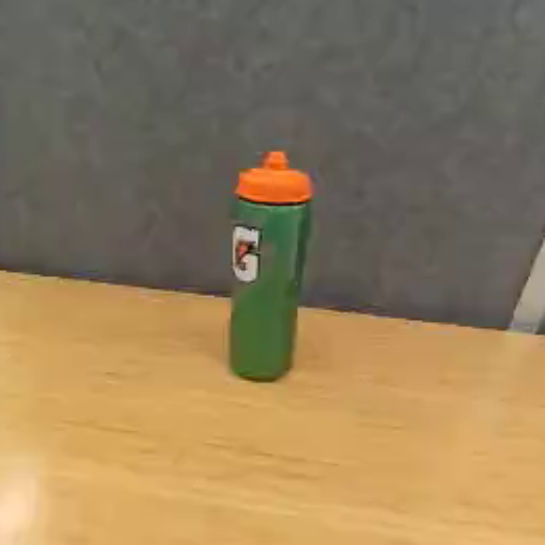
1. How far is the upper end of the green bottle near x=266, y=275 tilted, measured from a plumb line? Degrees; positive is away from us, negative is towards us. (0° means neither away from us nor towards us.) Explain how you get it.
Ends: upper x=275, y=152; lower x=259, y=380
Axis, lower to upper (right, down, forward): (0.06, -0.94, -0.32)
Up: (0.09, -0.94, -0.32)
Result: 0
